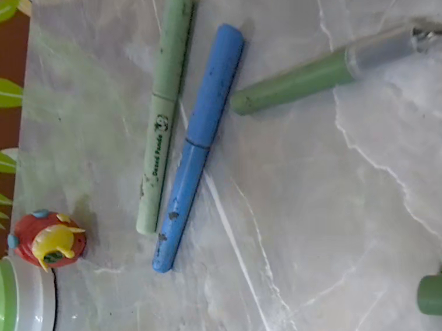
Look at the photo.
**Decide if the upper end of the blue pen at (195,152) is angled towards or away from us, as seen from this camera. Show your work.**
Ends: upper (234,27); lower (158,272)
Axis, lower to upper (right, down, forward): x=0.34, y=-0.89, z=-0.30
Result: Towards.

